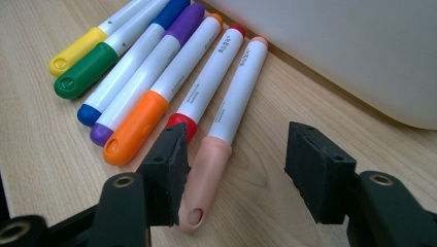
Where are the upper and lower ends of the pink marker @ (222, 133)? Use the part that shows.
(261, 37) and (181, 231)

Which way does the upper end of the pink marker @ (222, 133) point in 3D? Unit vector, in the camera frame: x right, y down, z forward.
[0.35, -0.81, 0.47]

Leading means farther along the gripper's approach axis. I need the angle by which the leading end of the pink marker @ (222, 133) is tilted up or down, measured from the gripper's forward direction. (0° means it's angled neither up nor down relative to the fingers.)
Up by 42°

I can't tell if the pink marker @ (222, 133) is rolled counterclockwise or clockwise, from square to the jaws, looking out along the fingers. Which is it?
Clockwise

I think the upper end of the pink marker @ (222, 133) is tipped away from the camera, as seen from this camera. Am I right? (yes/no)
Yes

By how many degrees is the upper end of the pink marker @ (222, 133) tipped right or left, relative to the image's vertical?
Right by 23°

